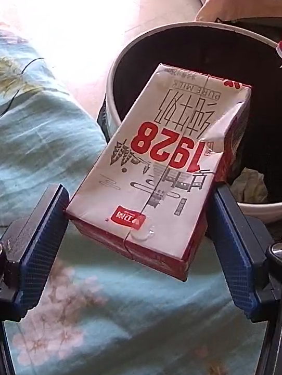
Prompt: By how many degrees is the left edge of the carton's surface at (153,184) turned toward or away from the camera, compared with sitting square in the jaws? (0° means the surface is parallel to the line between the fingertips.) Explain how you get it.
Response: Normal (right, down, forward): x=-0.15, y=-0.45, z=-0.88
Line between the fingertips: x=1.00, y=0.00, z=0.04
Result: away by 10°

